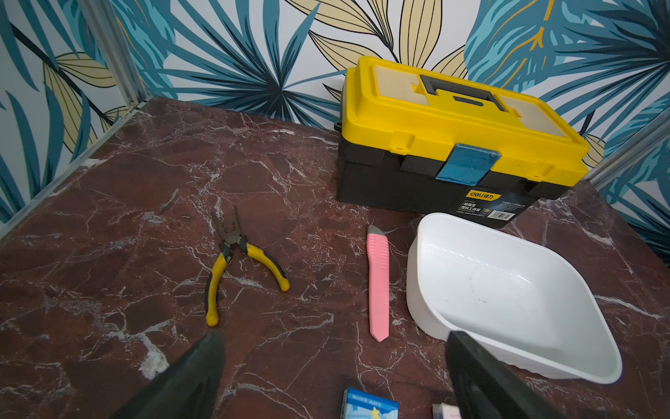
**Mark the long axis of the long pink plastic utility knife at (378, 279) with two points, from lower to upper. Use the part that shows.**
(380, 341) and (377, 224)

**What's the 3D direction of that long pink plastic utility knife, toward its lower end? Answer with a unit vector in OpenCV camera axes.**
x=-0.08, y=0.79, z=-0.60

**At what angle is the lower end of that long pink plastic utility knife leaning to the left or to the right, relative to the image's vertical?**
Right by 2 degrees

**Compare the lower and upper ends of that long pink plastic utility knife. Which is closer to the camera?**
Lower

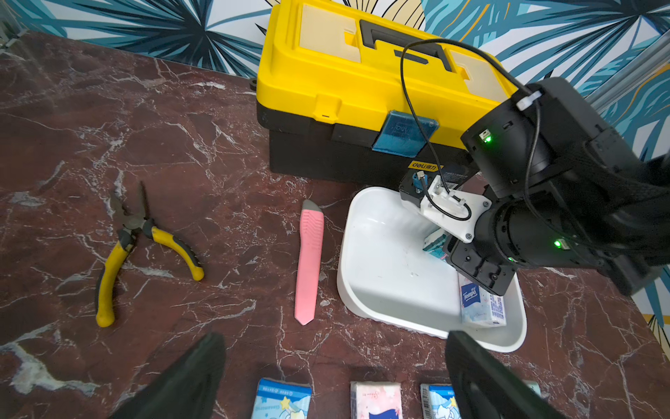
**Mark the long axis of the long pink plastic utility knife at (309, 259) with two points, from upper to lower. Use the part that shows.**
(313, 200) and (304, 324)

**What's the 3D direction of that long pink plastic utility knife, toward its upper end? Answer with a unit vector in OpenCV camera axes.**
x=0.03, y=-0.89, z=0.46

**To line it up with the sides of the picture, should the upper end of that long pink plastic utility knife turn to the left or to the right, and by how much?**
Turn it left by 4 degrees

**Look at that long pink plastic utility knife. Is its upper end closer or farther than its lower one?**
Farther

